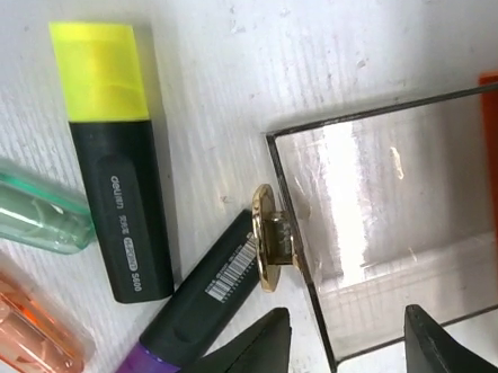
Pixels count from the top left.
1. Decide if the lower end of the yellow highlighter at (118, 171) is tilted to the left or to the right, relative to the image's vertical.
Right
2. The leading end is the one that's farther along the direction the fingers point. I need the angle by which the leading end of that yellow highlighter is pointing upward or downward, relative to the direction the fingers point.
62 degrees up
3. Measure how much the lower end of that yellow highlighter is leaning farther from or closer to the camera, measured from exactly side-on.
9 degrees farther
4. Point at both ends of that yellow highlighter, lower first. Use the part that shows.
(147, 300) and (84, 22)
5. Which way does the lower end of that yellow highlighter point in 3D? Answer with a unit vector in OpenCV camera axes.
[0.10, 0.97, 0.20]
